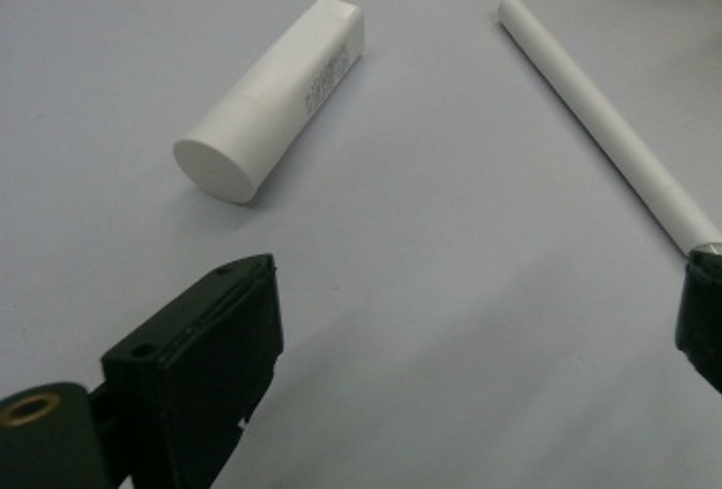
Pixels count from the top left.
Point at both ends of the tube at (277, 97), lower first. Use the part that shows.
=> (200, 188) and (356, 5)
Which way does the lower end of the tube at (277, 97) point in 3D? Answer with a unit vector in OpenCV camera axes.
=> x=-0.39, y=0.77, z=-0.50
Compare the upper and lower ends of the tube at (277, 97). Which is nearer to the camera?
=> lower
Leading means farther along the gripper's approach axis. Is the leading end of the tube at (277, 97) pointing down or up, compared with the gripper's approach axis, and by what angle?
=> up by 37 degrees
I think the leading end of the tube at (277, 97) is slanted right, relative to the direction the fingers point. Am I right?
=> yes
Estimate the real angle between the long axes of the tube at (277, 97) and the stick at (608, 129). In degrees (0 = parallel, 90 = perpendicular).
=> 42 degrees
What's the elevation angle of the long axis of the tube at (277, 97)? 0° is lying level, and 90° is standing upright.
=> 2 degrees
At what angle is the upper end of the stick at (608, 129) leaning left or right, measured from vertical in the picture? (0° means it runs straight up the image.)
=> left by 40 degrees
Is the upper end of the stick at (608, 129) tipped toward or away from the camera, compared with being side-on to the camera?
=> away
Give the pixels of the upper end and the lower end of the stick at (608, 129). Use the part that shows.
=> (501, 0) and (718, 262)
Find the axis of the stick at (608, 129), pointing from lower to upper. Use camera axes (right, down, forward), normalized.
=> x=-0.32, y=-0.80, z=0.50
